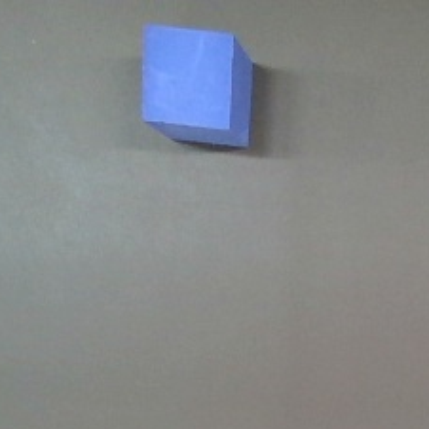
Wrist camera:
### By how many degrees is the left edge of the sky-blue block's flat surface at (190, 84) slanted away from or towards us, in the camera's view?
10° away

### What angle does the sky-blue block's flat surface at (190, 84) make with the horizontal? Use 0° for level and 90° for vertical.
15°

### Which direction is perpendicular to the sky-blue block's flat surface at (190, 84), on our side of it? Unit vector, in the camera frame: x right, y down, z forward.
(-0.16, 0.16, -0.98)

